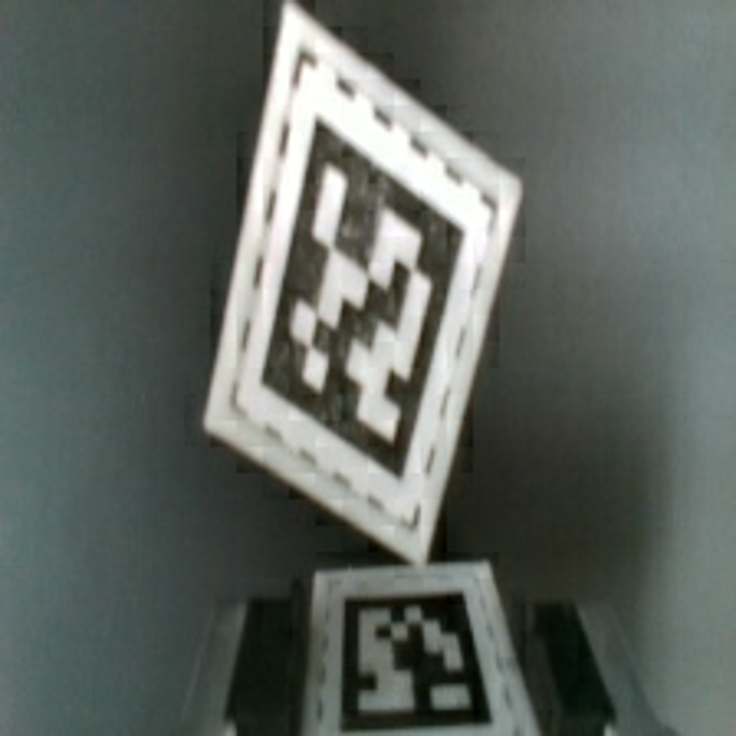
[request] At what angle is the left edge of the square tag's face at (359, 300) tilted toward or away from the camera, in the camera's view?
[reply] 0°
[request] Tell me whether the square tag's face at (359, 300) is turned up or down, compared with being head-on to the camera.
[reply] Down
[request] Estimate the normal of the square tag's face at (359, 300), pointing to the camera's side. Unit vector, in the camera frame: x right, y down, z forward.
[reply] x=0.02, y=0.24, z=-0.97
